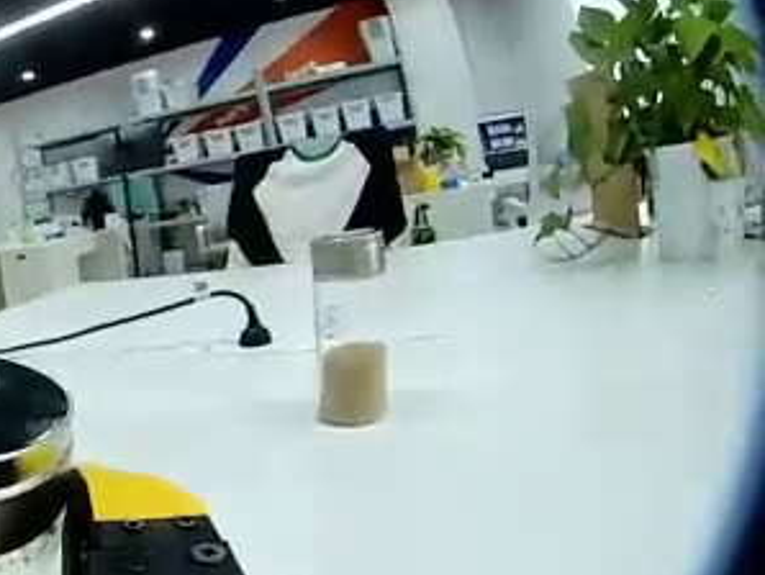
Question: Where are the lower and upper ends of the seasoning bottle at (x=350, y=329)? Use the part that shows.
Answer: (x=350, y=426) and (x=343, y=233)

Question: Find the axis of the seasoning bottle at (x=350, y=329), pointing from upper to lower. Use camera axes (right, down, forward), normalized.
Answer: [0.09, 0.98, 0.20]

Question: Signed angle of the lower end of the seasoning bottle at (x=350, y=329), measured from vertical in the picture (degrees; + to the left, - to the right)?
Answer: -2

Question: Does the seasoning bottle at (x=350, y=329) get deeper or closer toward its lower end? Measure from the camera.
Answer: deeper

